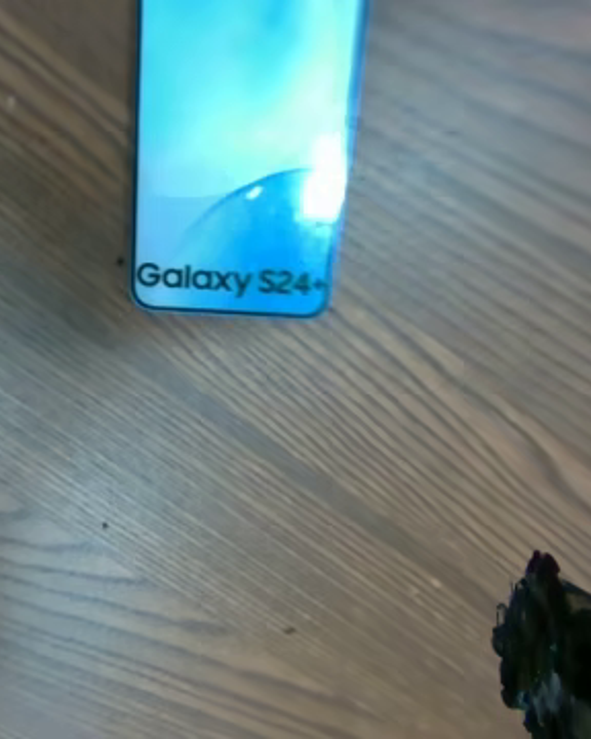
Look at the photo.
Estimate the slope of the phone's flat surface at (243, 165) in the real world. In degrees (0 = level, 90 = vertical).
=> 1°.
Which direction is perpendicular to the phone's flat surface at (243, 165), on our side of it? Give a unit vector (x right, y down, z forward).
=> [0.13, 0.36, -0.92]
